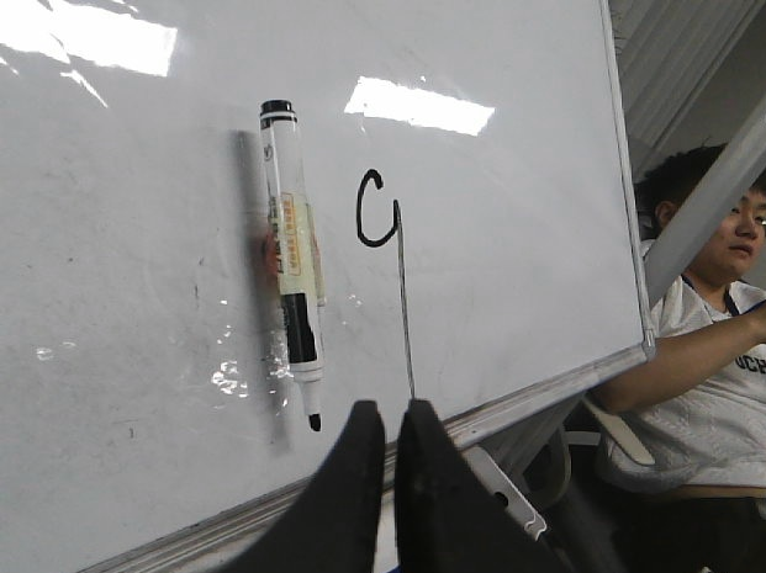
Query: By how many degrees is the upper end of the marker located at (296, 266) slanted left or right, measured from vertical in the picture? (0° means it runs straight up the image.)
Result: 7 deg left
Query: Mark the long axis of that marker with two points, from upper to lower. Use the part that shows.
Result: (276, 100) and (315, 431)
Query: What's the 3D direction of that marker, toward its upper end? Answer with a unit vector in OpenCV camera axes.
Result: (-0.12, -0.99, -0.04)
